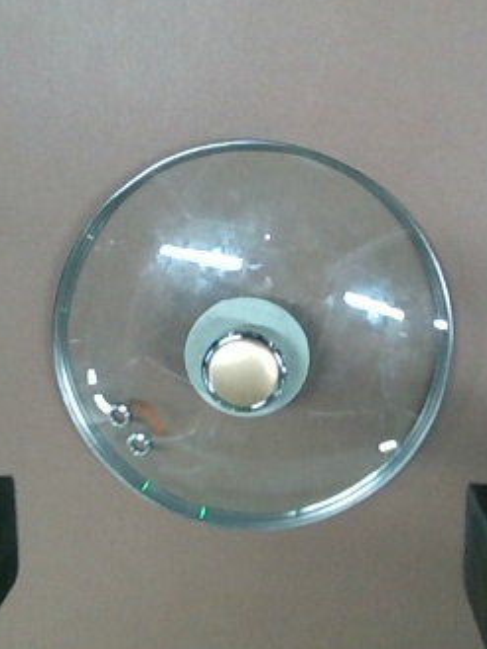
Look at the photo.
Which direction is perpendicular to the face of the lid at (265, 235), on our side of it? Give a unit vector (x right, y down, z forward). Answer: (-0.06, 0.24, -0.97)
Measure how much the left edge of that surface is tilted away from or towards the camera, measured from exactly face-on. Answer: away by 2 degrees
